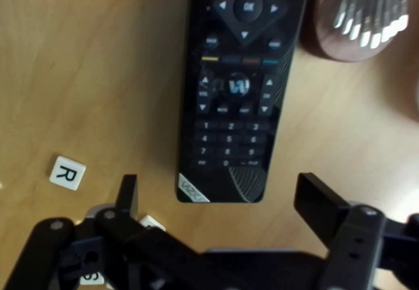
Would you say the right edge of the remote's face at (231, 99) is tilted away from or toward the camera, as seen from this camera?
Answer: away
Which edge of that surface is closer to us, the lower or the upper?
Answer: upper
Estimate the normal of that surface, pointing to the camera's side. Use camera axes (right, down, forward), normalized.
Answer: x=0.17, y=0.38, z=-0.91
